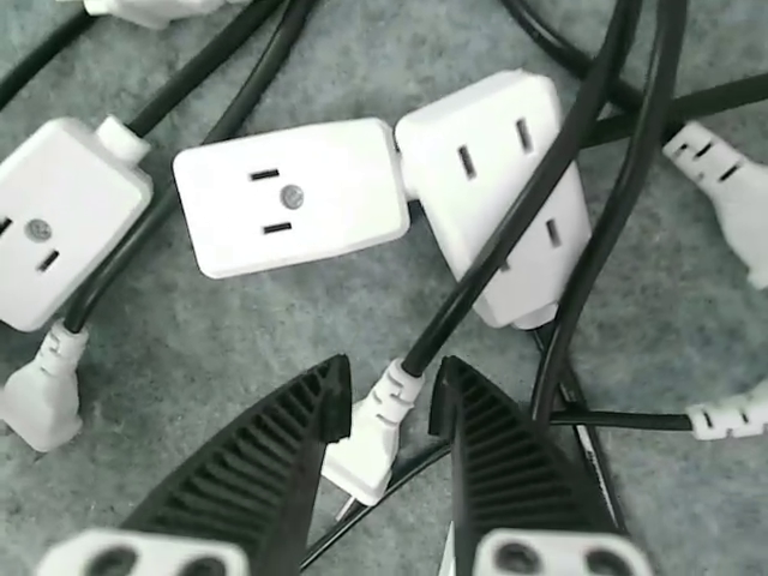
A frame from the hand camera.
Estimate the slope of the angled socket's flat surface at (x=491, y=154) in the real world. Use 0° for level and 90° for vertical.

9 deg.

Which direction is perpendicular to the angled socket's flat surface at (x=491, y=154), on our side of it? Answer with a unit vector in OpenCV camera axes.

(-0.06, 0.14, -0.99)

